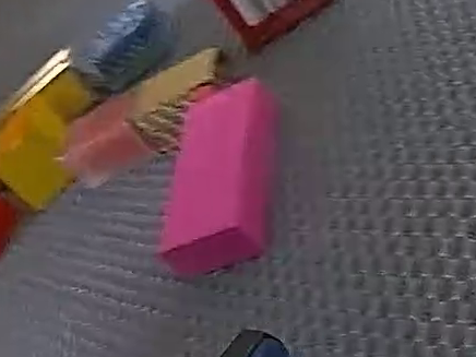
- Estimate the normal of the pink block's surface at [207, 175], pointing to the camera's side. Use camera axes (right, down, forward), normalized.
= x=-0.61, y=-0.52, z=-0.59
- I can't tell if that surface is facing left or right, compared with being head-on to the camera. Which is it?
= left
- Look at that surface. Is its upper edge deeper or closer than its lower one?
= deeper
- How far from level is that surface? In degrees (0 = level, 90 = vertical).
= 4 degrees
